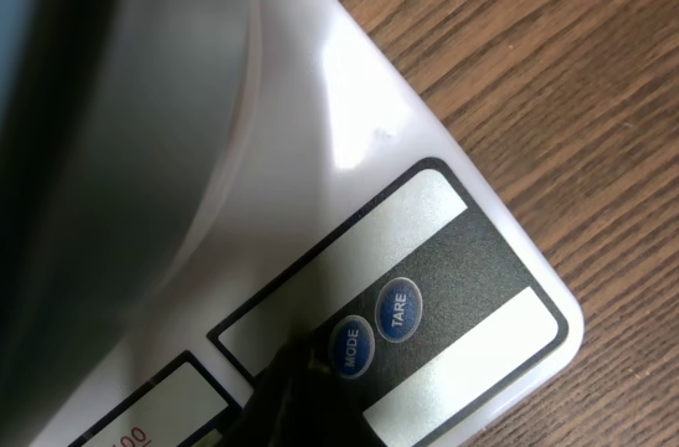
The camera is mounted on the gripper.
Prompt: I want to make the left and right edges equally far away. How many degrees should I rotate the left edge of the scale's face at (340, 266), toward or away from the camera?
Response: turn it away from the camera by 4°

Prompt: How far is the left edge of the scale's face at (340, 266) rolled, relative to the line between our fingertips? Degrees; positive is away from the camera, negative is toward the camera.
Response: 1

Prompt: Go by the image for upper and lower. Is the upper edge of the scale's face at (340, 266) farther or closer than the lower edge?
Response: closer

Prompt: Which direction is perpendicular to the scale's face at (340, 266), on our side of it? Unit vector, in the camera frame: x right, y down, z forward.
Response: [0.06, 0.09, -0.99]

